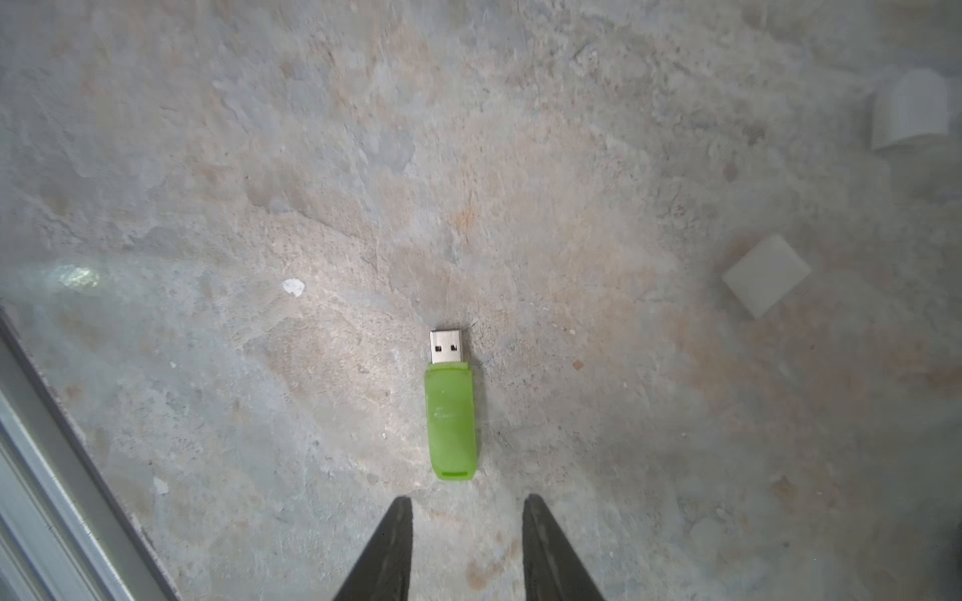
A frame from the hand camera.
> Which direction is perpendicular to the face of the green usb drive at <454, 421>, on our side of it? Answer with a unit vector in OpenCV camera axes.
(-0.03, 0.02, -1.00)
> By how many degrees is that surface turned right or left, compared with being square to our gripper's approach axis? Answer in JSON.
{"direction": "left", "degrees": 4}
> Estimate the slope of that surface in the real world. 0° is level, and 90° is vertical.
3 degrees
